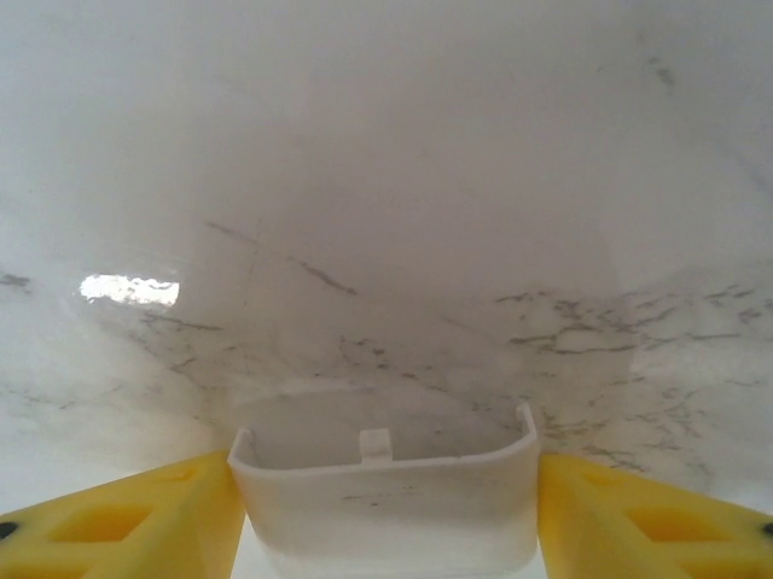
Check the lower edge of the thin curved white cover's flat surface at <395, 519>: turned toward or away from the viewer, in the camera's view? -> away
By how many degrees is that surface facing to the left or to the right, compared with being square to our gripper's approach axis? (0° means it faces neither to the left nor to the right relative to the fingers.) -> 1° right
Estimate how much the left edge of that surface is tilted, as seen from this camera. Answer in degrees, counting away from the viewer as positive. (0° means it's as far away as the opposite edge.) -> -2
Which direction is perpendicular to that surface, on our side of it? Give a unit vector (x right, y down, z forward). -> [0.00, 0.39, -0.92]
